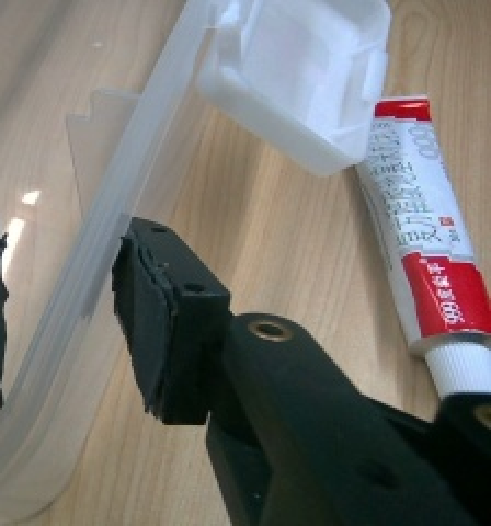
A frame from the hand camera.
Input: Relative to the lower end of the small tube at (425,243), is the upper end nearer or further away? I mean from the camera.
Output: further away
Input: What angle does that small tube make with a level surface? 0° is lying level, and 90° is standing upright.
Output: 4°
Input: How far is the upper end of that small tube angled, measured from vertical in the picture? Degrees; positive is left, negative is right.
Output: 15
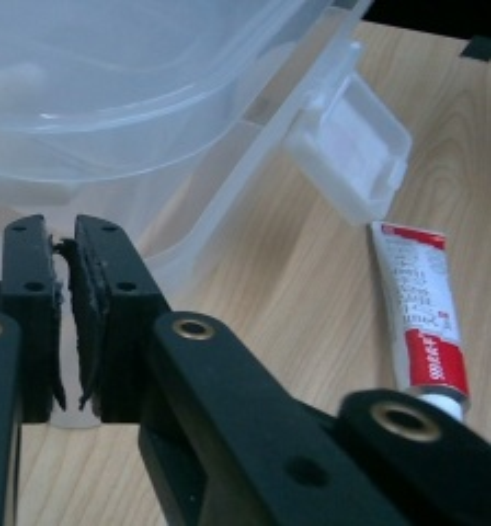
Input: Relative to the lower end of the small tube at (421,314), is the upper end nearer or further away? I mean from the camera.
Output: further away
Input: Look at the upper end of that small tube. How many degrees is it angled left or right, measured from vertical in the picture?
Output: left by 7°
